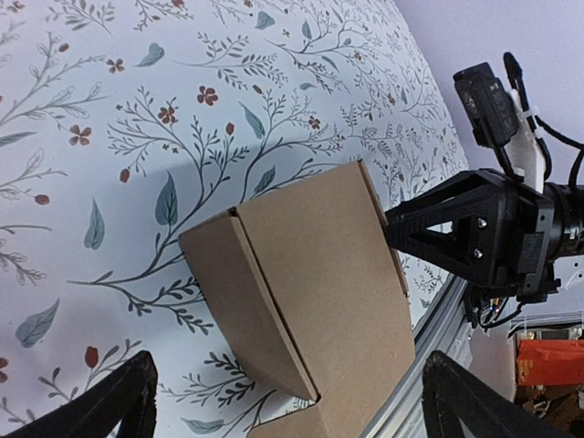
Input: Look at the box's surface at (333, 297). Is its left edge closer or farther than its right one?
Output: Closer.
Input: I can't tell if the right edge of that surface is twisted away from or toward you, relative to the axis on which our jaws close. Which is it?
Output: Away.
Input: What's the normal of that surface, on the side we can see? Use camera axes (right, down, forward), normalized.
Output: (0.65, -0.19, -0.74)
